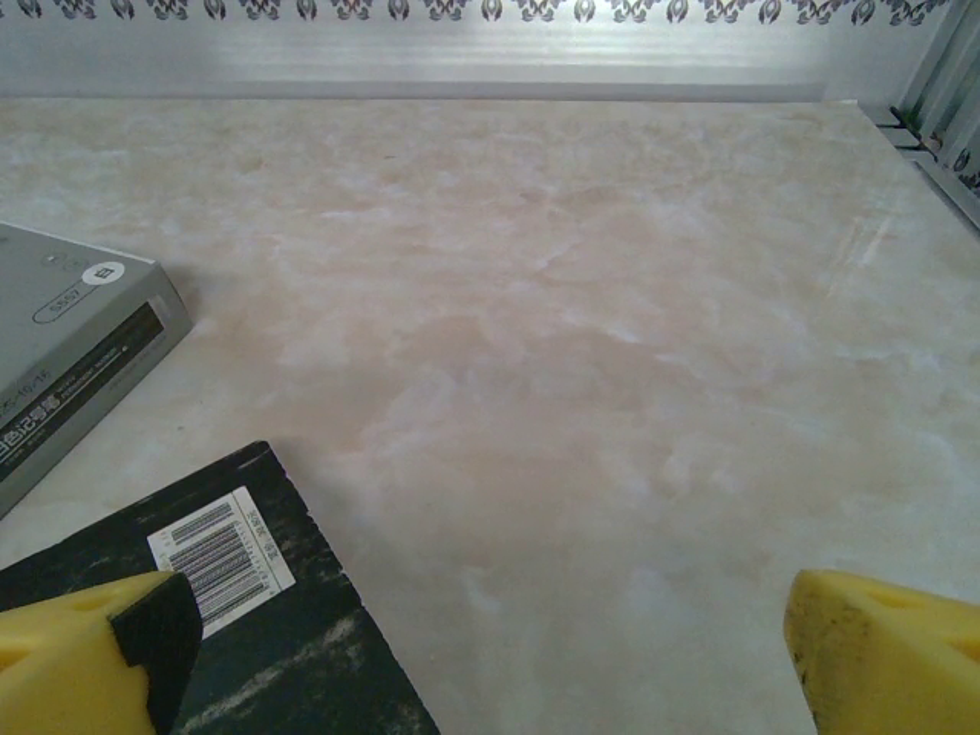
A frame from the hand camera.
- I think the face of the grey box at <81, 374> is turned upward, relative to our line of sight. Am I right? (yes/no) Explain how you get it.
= Normal (right, down, forward): [0.93, 0.23, -0.28]
Result: No
